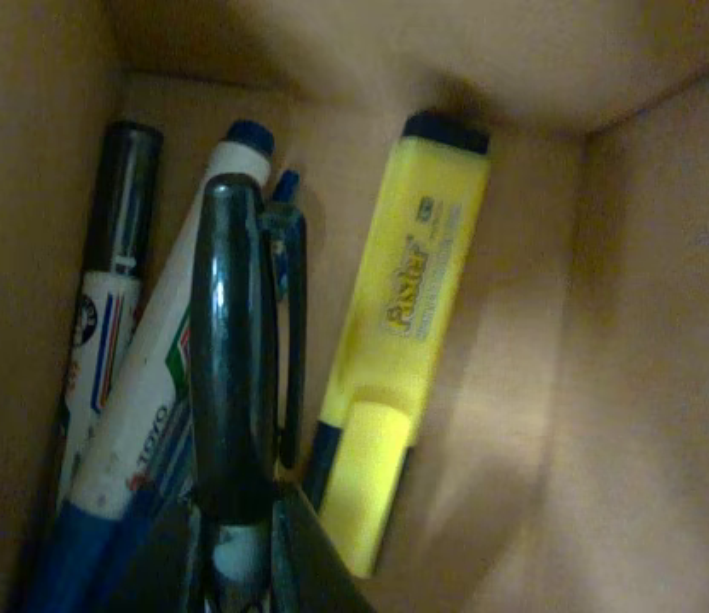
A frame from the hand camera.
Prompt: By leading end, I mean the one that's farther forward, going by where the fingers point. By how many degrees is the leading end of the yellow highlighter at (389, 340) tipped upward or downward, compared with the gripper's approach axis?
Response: 60 deg up.

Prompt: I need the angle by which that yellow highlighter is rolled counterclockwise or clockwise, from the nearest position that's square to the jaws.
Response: 18 deg CW.

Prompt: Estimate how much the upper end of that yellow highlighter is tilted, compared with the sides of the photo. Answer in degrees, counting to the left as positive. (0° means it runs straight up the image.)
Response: -15

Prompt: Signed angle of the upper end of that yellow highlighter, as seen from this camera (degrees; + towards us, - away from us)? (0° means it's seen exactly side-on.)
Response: -6

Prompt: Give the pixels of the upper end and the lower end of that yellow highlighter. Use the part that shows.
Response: (446, 114) and (329, 565)

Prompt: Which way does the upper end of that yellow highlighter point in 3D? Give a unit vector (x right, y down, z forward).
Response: [0.25, -0.96, 0.14]

